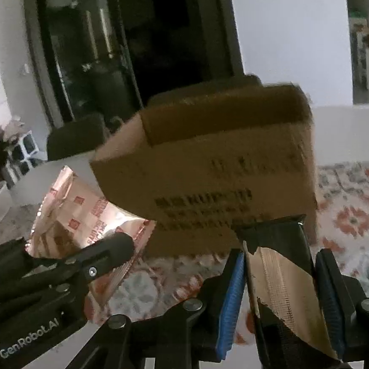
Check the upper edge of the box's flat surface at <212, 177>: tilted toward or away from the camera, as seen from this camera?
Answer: toward
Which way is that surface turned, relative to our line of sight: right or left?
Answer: left
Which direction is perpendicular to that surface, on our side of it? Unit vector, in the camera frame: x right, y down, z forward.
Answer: (-0.26, 0.59, -0.76)
